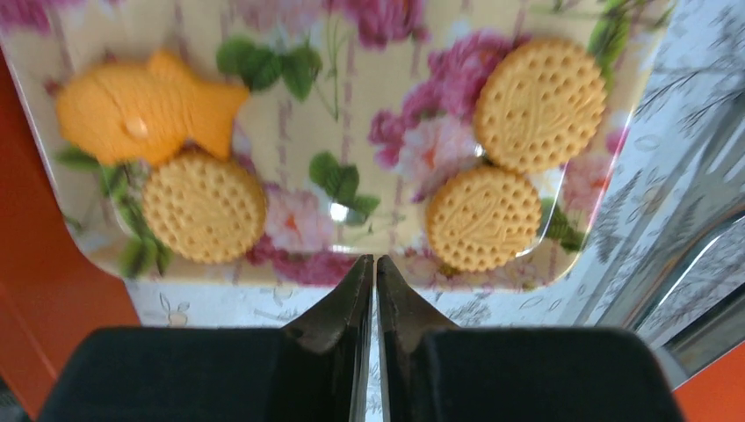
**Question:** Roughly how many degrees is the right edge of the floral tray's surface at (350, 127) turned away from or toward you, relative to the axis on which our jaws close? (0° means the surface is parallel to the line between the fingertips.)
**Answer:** away by 3 degrees

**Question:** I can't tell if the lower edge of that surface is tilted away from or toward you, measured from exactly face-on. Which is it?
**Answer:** away

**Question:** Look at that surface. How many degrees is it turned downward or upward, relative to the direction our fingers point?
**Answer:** up by 22 degrees

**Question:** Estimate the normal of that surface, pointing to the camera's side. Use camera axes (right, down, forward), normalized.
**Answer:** [0.04, 0.46, -0.89]

